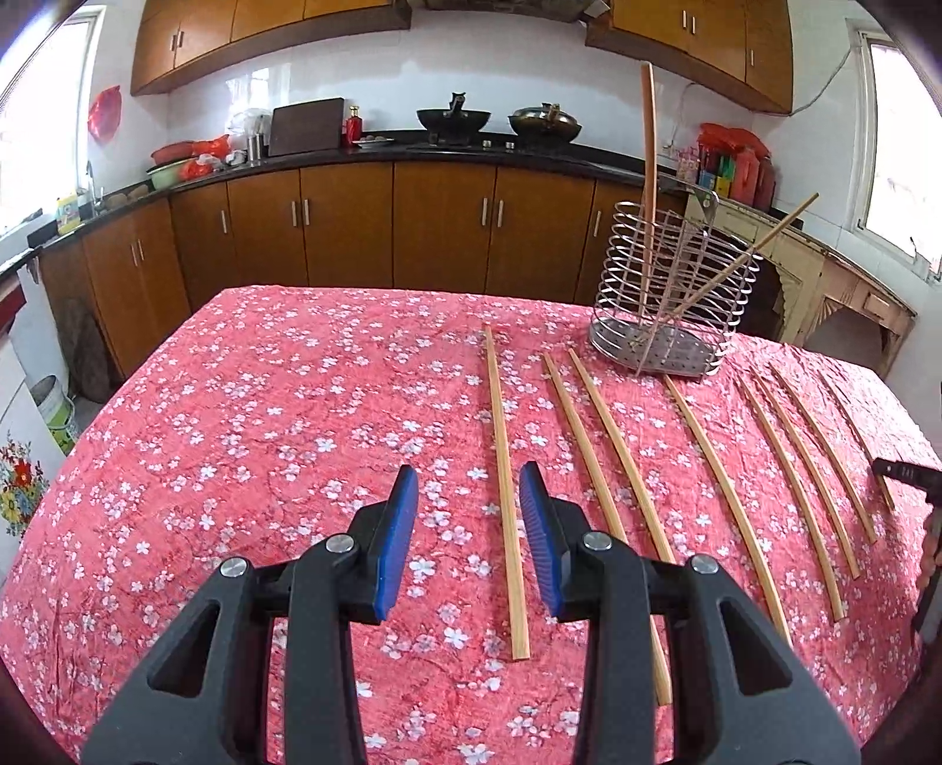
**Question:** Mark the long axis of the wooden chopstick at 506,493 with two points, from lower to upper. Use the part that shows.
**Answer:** 521,659 and 487,324

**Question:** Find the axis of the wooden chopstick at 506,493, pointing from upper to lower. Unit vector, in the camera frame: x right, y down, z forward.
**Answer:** x=0.02, y=0.60, z=-0.80

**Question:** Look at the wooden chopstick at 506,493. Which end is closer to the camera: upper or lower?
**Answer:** the lower end

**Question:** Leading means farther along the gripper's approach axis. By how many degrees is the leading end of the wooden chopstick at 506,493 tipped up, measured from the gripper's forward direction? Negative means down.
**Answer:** 22

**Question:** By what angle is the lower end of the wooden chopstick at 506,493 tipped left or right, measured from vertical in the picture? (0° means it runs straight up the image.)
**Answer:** right by 6°

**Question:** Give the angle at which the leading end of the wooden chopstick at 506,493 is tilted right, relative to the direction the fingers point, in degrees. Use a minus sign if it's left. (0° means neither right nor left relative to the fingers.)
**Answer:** -1

